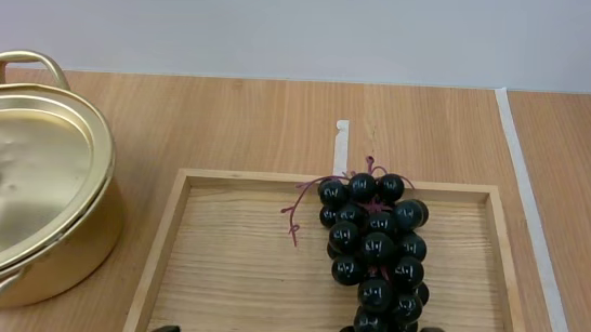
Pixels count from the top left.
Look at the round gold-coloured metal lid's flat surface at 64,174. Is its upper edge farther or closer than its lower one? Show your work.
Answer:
Normal (right, down, forward): (0.04, -0.68, -0.73)
Result: Farther.
